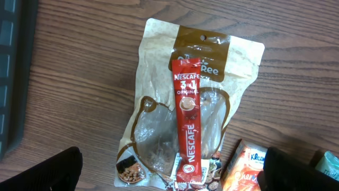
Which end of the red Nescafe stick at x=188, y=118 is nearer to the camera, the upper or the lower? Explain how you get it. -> Ends: upper x=185, y=59; lower x=192, y=182
Axis, lower to upper (right, down, forward): (-0.07, -0.99, -0.11)
Result: upper
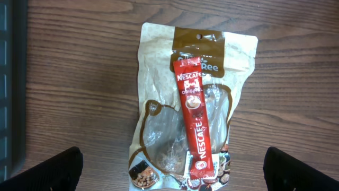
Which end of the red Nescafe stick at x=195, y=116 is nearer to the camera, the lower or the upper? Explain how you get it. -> Ends: upper x=185, y=59; lower x=205, y=178
Axis, lower to upper (right, down, forward): (-0.19, -0.98, -0.12)
Result: upper
